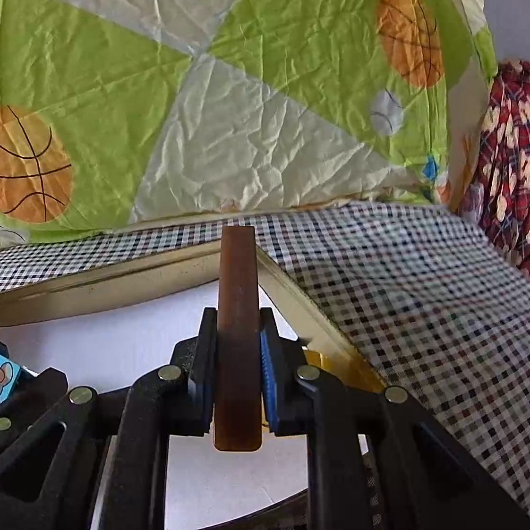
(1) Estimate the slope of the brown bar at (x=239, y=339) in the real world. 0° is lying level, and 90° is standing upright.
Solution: 21 deg
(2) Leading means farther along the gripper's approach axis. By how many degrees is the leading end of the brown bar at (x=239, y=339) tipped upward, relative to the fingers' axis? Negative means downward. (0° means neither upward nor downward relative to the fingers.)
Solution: 37
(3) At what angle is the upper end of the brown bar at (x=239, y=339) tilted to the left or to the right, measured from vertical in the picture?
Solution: to the left by 1 deg
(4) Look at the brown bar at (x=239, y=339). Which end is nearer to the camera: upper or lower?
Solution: the lower end
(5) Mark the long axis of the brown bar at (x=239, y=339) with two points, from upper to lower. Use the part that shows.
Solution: (x=237, y=226) and (x=239, y=451)
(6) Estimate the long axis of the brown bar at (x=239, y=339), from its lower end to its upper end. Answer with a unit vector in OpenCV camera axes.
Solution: x=-0.06, y=-0.83, z=0.55
